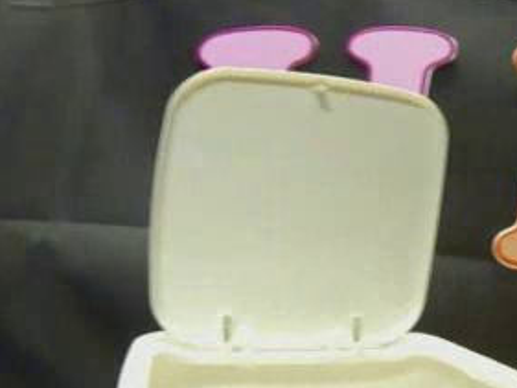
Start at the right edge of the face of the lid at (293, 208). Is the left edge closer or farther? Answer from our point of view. Closer
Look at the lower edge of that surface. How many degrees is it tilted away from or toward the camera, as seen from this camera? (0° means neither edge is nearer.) Away by 3 degrees
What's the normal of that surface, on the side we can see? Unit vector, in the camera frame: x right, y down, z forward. [0.16, 0.02, -0.99]
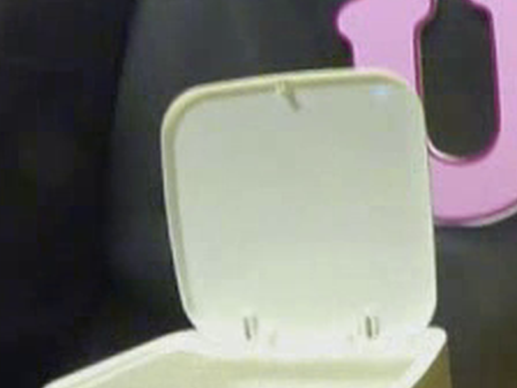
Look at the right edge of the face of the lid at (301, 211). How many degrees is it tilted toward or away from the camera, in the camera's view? Toward by 25 degrees
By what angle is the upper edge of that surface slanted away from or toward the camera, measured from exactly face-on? Toward by 8 degrees
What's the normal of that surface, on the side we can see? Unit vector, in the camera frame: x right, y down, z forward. [-0.46, 0.10, -0.88]
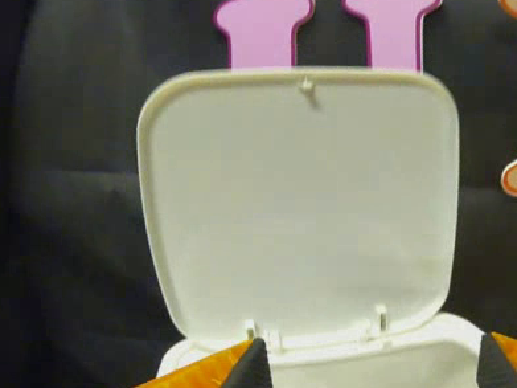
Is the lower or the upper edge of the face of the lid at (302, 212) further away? Lower
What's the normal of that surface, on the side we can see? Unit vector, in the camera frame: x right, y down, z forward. [0.05, 0.28, -0.96]
